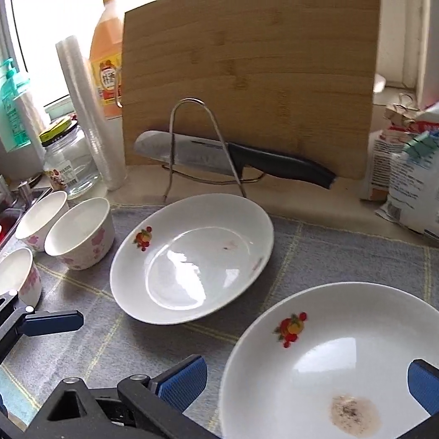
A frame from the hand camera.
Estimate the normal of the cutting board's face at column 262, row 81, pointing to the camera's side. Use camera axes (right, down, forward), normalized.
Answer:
(-0.50, 0.34, -0.80)
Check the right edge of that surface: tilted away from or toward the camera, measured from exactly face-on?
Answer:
toward the camera
